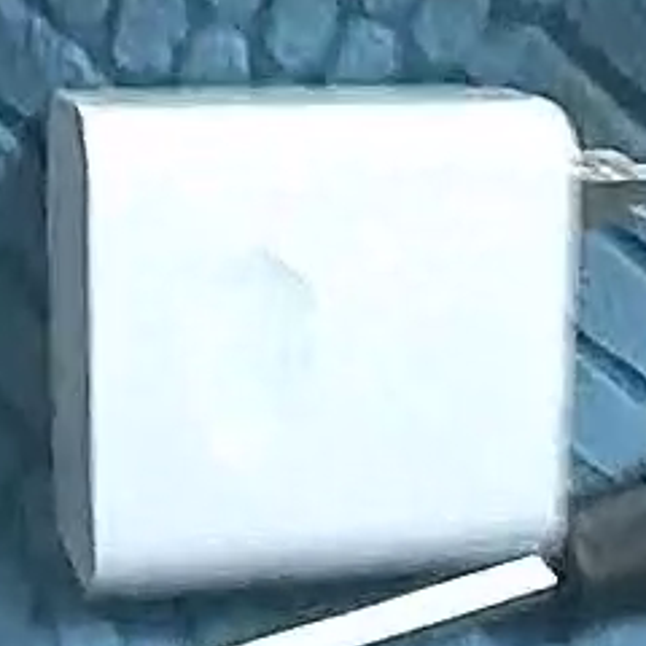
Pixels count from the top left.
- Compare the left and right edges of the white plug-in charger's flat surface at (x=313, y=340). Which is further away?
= right
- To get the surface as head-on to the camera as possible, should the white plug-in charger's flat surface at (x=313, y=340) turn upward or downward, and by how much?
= turn it up by 9 degrees
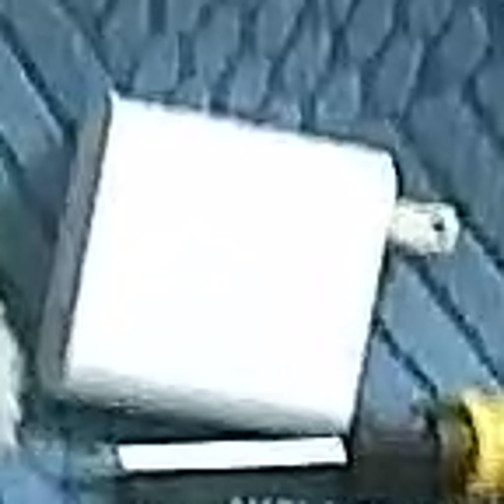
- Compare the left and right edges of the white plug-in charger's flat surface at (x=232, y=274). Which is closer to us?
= left
